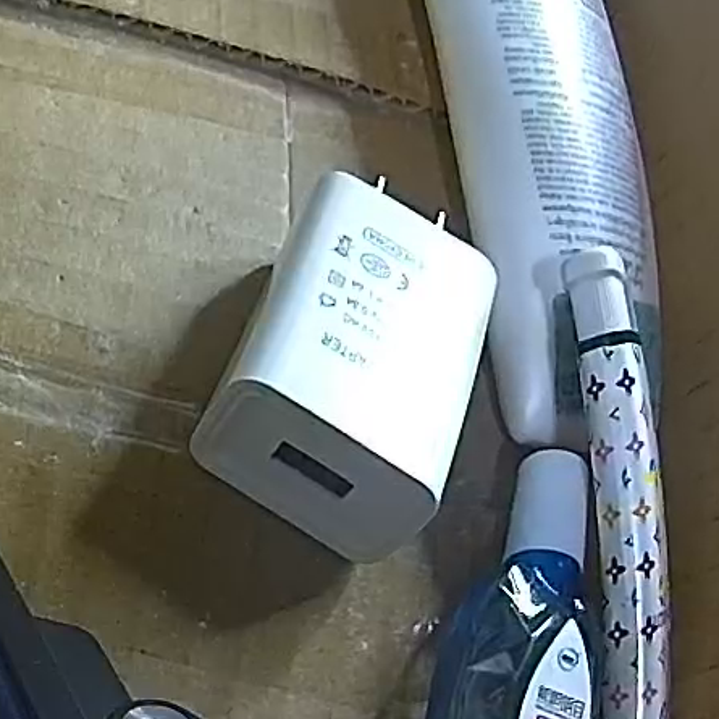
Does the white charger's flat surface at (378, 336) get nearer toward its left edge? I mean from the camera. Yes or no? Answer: Yes.
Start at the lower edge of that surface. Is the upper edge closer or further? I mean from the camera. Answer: Further.
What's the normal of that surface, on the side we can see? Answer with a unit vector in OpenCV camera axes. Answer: x=0.47, y=-0.51, z=-0.72
